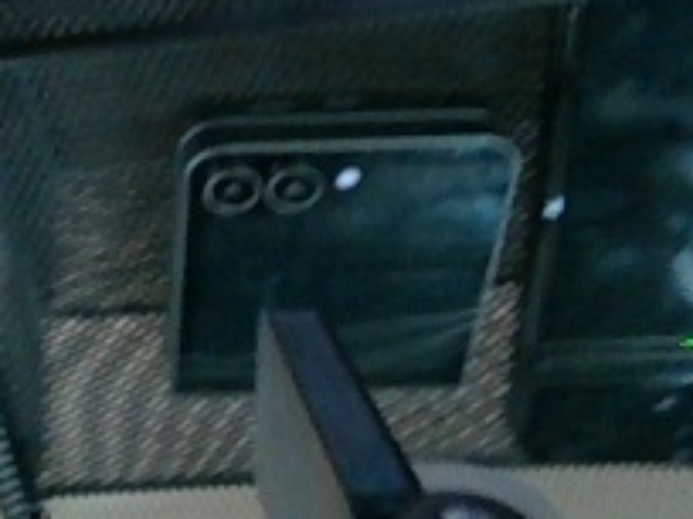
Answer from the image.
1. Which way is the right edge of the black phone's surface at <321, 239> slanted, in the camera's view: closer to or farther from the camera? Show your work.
Normal (right, down, forward): [0.18, 0.74, -0.65]
Result: farther
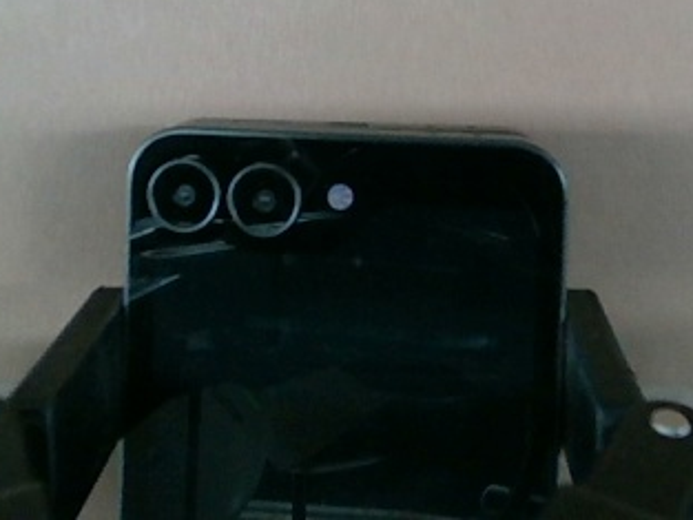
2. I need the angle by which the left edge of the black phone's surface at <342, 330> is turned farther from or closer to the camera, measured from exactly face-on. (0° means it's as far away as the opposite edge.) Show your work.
Normal (right, down, forward): [-0.10, 0.25, -0.96]
Result: 6° farther
